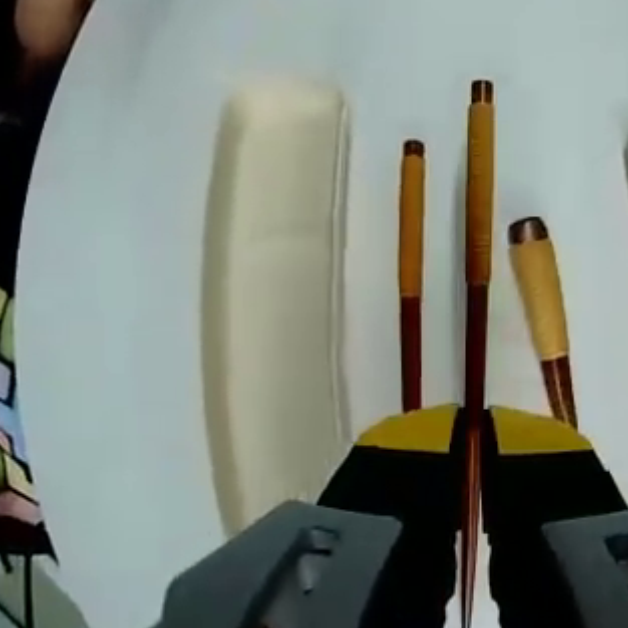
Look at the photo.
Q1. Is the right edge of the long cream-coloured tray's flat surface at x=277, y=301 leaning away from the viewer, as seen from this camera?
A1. Nope.

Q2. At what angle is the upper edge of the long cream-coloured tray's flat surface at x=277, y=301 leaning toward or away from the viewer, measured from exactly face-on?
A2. 2 deg away.

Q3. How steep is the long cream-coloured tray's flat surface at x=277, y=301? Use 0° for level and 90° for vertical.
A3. 1 deg.

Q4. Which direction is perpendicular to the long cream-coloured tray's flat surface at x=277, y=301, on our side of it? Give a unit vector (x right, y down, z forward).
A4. x=-0.28, y=0.00, z=-0.96

